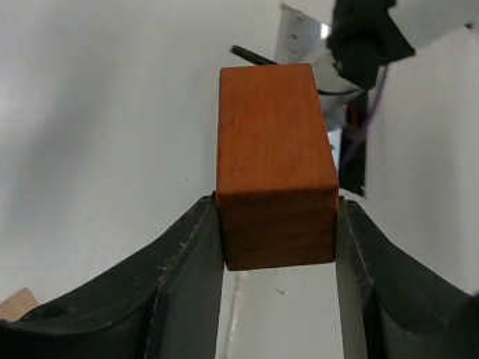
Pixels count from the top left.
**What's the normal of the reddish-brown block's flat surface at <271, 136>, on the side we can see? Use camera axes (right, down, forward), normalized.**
[-0.11, -0.73, -0.67]

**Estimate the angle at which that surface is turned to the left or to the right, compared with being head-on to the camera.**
6 degrees to the left

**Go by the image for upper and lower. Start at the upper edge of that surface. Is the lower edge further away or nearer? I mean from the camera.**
Nearer

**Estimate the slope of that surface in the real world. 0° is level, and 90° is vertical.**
40 degrees

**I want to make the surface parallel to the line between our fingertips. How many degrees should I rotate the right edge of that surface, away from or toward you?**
Turn it 1 degree away from me

